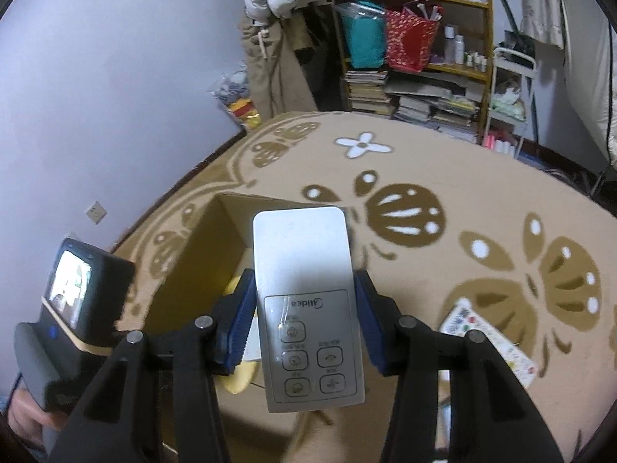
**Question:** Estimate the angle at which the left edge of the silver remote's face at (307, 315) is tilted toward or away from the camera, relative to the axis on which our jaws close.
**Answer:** 0 degrees

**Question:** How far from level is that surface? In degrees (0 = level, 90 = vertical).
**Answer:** 22 degrees

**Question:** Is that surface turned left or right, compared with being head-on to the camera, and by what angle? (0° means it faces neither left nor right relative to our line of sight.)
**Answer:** 1 degree right

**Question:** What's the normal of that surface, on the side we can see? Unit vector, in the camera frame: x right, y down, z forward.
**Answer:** (0.01, -0.30, -0.95)

